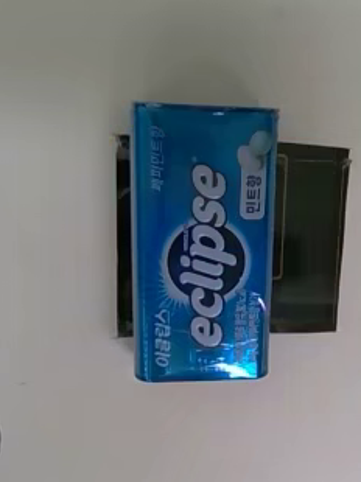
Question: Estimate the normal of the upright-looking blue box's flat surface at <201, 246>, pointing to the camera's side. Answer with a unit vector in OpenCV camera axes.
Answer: x=0.06, y=0.15, z=-0.99

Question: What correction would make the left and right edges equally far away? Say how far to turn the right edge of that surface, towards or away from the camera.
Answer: turn it towards the camera by 6 degrees

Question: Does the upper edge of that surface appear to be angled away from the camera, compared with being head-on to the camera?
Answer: no

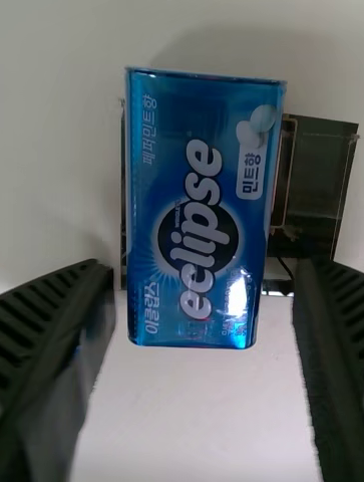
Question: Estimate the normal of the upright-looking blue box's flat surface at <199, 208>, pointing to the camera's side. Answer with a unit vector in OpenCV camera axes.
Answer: x=-0.07, y=0.35, z=-0.93

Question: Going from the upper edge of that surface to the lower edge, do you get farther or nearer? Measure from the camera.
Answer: farther

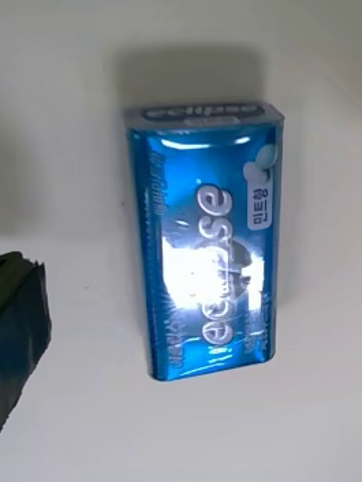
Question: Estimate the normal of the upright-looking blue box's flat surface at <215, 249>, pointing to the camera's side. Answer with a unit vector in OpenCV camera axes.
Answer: x=0.17, y=0.47, z=-0.86

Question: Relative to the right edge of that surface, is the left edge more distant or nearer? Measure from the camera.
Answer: nearer

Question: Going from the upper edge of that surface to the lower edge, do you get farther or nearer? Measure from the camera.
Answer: farther

